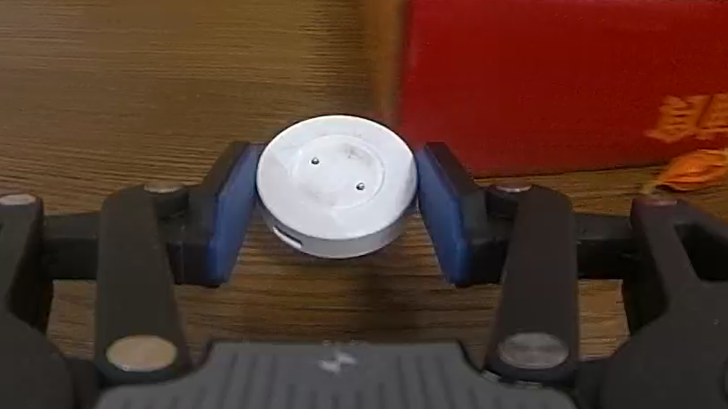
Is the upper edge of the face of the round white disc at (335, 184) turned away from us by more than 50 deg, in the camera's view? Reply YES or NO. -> NO
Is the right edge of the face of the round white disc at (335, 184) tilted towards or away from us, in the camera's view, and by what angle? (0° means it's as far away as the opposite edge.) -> 0 deg
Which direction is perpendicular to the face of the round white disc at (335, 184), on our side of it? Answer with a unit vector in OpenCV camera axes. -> (0.02, -0.53, -0.85)
